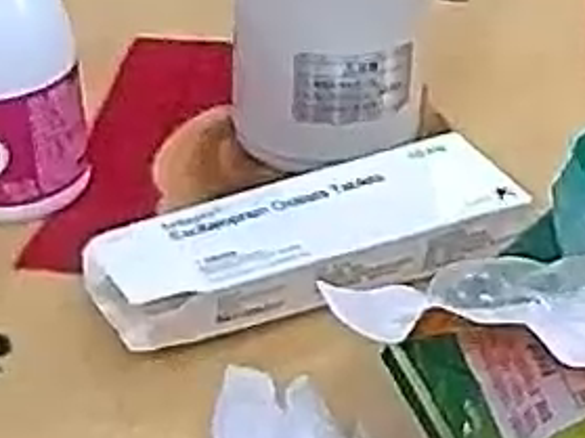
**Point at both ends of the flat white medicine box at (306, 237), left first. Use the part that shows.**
(91, 307) and (522, 168)

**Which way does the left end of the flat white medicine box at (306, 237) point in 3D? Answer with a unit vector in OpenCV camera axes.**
(-0.87, 0.27, -0.40)

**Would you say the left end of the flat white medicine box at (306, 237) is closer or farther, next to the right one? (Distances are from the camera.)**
closer

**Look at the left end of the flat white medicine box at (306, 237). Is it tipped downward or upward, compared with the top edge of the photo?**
down

